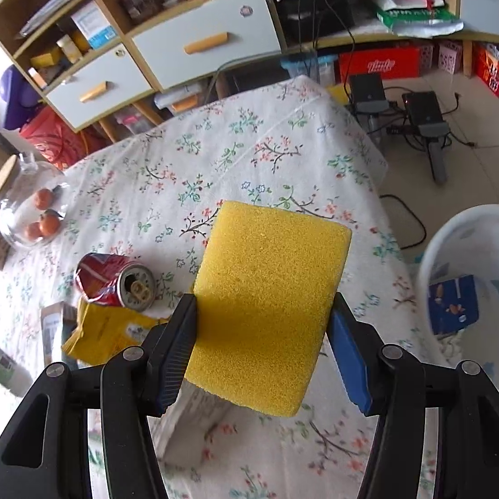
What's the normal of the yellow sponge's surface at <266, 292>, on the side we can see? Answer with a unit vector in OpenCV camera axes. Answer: x=-0.23, y=-0.30, z=-0.93
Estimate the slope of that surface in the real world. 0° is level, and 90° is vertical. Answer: 8°
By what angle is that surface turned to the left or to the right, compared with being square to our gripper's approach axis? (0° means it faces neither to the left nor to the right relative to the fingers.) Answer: 14° left
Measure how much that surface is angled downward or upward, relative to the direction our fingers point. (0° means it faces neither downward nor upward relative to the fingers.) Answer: 37° up
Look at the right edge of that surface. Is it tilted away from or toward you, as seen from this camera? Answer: toward
